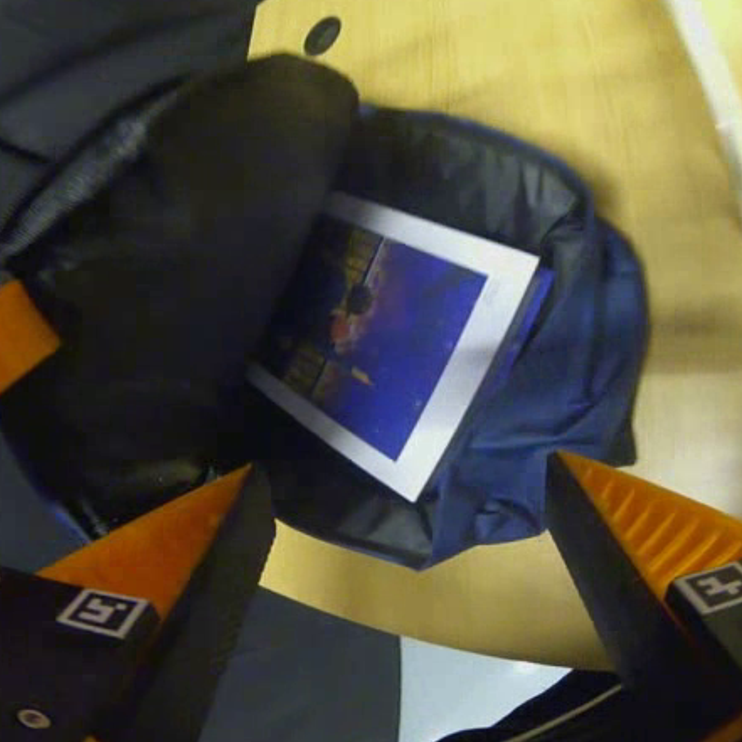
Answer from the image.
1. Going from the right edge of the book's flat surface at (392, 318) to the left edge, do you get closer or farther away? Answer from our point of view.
farther away
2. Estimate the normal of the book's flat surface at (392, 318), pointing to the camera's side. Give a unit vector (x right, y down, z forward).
[-0.64, 0.05, -0.76]
